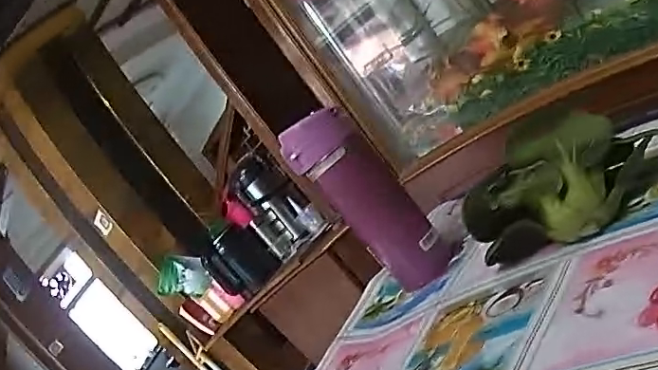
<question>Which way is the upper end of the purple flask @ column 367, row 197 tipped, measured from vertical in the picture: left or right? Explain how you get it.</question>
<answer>Ends: upper column 305, row 113; lower column 432, row 282
Result: Left</answer>
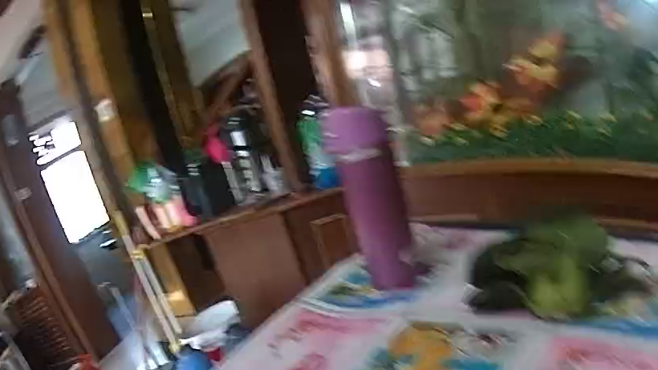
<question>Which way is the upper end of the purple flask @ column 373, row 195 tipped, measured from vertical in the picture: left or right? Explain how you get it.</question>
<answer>Ends: upper column 346, row 103; lower column 402, row 289
Result: Left</answer>
